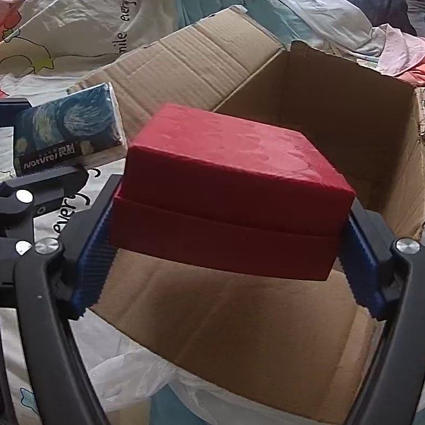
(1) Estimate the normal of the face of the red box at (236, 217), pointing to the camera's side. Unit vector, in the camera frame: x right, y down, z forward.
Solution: x=-0.02, y=0.46, z=-0.89
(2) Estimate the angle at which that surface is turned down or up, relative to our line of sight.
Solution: 28 degrees down
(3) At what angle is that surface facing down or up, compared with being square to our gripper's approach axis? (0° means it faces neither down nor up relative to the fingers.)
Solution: 8 degrees up
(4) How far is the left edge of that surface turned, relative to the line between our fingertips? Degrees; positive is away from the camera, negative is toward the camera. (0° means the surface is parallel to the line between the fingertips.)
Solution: -1
